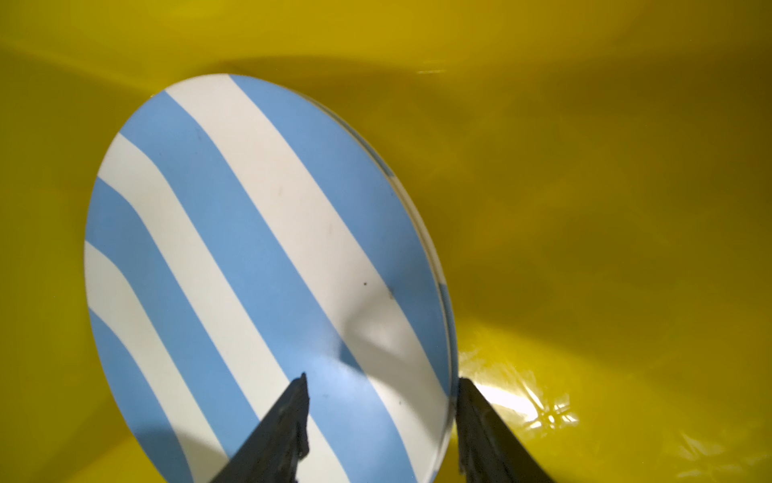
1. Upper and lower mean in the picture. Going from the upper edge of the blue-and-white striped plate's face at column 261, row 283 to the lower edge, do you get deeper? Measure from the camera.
yes
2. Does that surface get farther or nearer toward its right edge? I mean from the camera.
nearer
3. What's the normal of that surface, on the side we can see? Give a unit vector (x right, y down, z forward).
x=-0.32, y=0.16, z=-0.93
